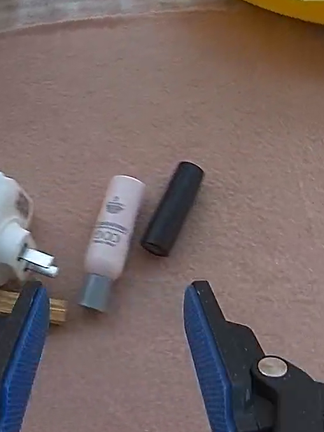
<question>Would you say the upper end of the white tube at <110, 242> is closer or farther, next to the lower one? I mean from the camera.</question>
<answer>farther</answer>
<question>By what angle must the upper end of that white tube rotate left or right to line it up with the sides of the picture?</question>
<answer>turn it left by 15 degrees</answer>
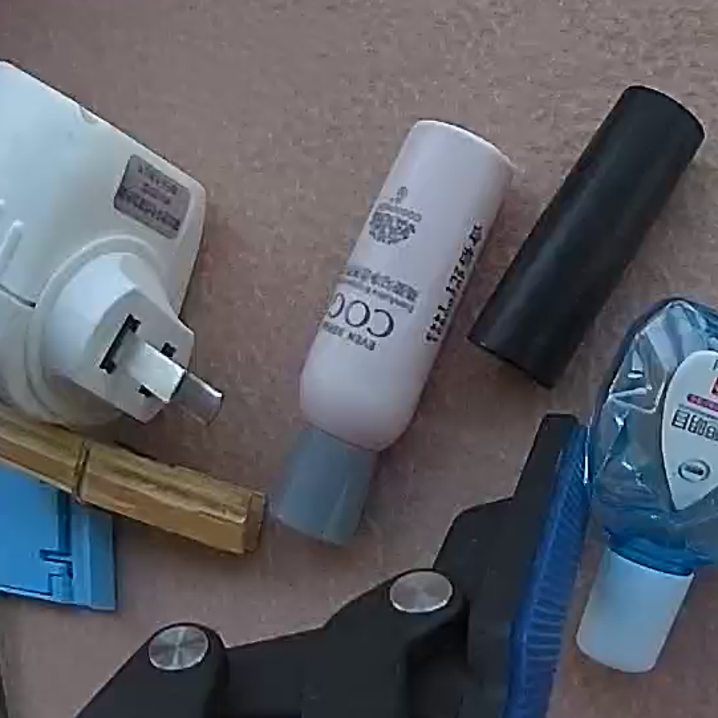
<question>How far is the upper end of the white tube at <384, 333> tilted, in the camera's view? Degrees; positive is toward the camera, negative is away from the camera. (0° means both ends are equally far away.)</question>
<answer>0</answer>
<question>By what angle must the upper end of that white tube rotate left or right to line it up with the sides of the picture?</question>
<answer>turn it left by 22 degrees</answer>
